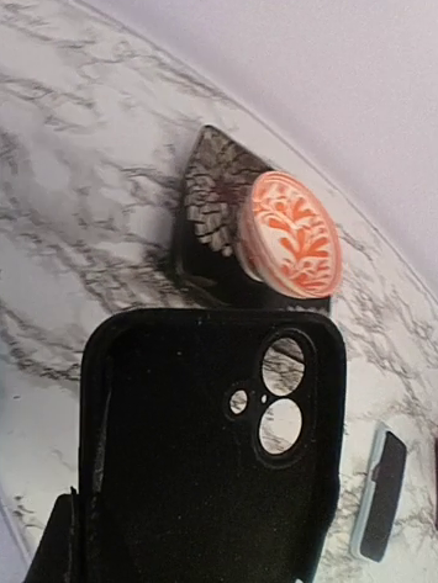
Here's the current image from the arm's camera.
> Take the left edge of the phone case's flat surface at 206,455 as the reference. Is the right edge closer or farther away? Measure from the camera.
farther away
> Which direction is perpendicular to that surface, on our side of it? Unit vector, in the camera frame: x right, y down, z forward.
(0.42, -0.04, -0.91)
